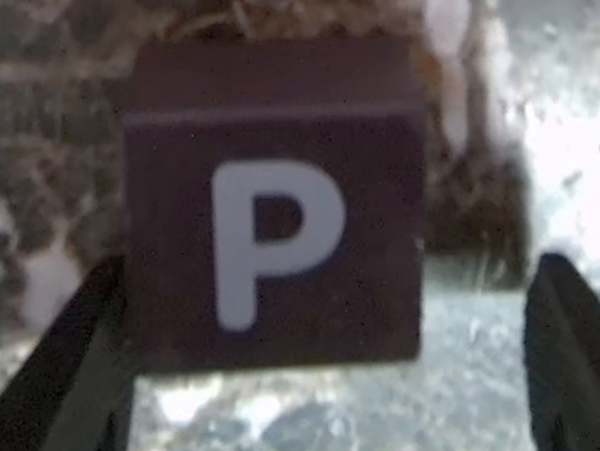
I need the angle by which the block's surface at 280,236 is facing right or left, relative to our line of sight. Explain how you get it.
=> Normal (right, down, forward): x=-0.01, y=0.56, z=-0.83
Result: Left by 2°
